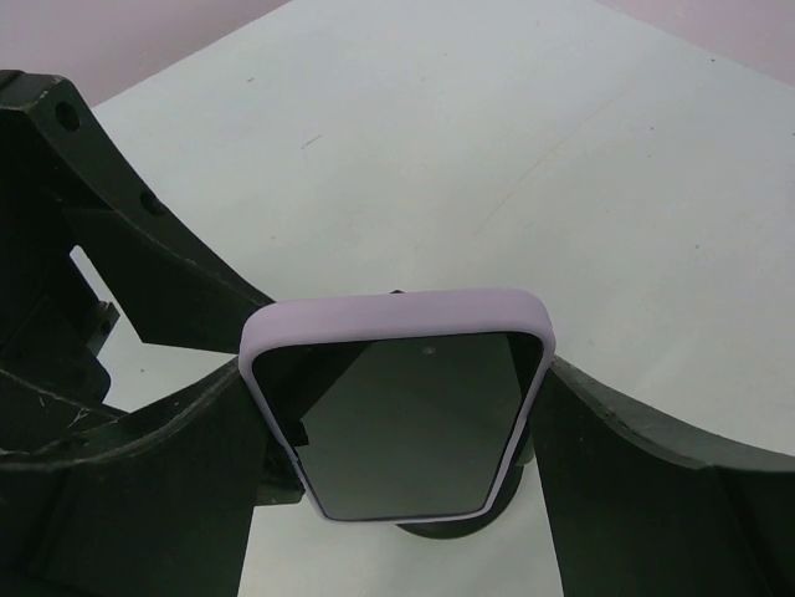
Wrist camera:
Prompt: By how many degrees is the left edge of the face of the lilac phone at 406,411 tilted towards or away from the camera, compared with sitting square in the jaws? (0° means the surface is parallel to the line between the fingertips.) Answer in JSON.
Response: {"direction": "towards", "degrees": 3}

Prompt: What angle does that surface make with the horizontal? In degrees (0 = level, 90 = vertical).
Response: 79°.

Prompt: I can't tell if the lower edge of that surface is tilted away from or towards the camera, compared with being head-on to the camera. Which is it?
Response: Away.

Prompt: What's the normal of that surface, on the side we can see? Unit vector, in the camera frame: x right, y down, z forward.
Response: x=0.05, y=0.74, z=-0.67

